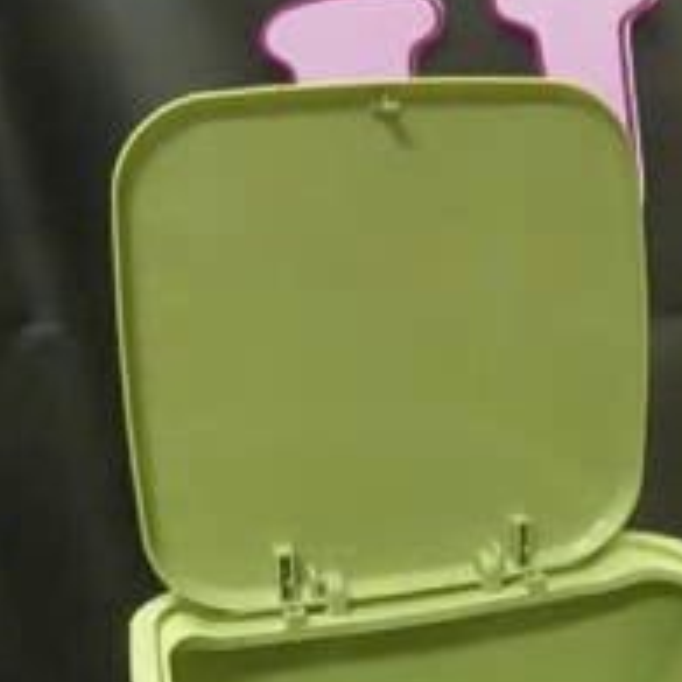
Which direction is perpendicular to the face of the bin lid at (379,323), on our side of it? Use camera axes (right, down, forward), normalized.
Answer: (0.26, 0.18, -0.95)
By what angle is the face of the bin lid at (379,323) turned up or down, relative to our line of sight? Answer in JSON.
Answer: {"direction": "down", "degrees": 10}
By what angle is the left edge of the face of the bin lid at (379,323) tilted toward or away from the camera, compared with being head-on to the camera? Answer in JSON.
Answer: {"direction": "toward", "degrees": 17}
